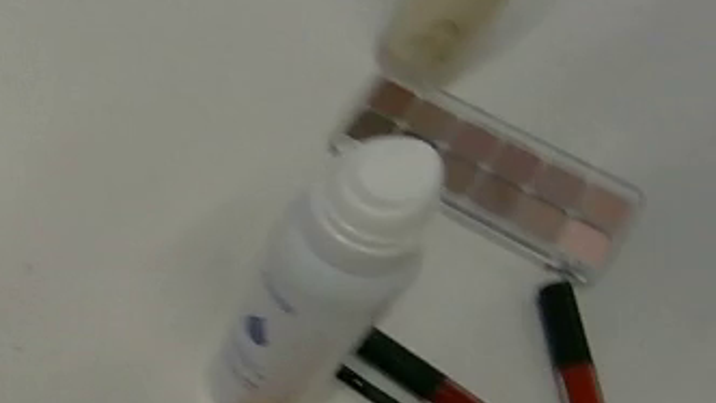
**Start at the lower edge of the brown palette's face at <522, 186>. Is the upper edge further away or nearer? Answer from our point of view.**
further away

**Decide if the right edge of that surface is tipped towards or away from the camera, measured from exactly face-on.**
away from the camera

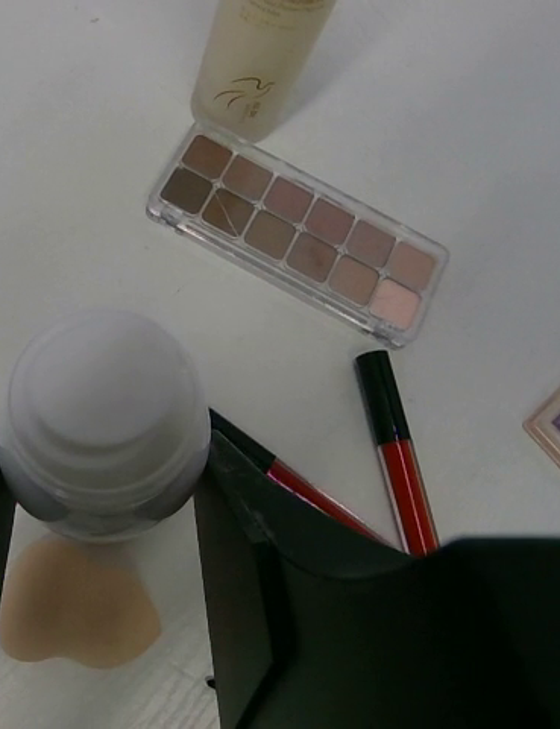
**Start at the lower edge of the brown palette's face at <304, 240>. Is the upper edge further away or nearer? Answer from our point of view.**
further away

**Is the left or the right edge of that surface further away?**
the right edge

